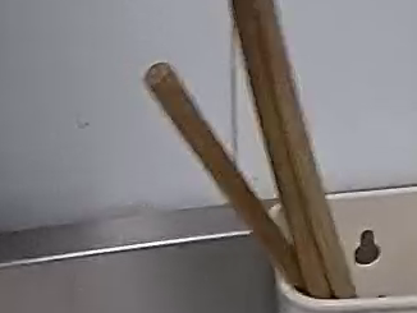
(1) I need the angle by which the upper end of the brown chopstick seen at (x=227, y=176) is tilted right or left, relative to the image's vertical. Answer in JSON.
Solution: {"direction": "left", "degrees": 35}
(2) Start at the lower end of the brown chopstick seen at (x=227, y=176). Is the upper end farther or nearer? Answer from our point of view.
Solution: nearer
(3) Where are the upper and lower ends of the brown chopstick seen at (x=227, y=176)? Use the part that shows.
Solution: (x=152, y=65) and (x=306, y=286)
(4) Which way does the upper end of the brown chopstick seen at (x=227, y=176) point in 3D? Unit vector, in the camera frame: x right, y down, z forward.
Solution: [-0.47, -0.65, -0.60]
